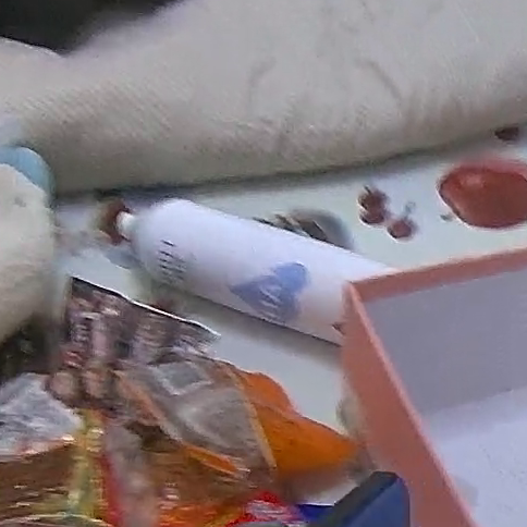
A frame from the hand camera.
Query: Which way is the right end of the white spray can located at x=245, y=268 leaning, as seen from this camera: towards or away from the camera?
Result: towards
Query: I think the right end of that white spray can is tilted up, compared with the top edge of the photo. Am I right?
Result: no
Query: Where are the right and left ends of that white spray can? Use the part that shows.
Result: x=378, y=311 and x=114, y=223
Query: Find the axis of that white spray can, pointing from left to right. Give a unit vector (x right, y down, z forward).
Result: (0.89, 0.28, -0.36)
